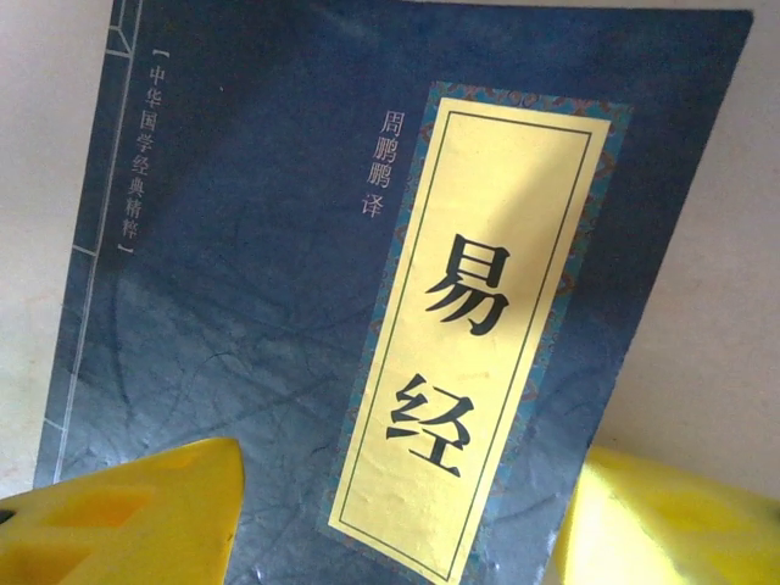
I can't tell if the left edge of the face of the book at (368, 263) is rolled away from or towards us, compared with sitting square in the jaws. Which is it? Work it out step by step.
Normal (right, down, forward): (-0.35, 0.06, -0.94)
Line between the fingertips: (1.00, 0.01, 0.00)
Result: Away.

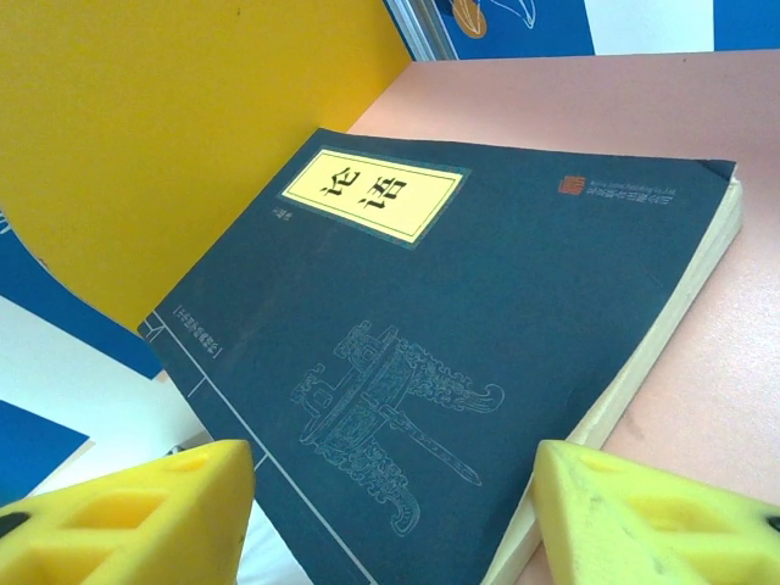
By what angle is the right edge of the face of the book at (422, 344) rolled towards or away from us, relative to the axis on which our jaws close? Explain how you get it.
Normal (right, down, forward): (-0.48, -0.54, -0.69)
Line between the fingertips: (1.00, 0.01, 0.00)
Result: 29 deg towards.

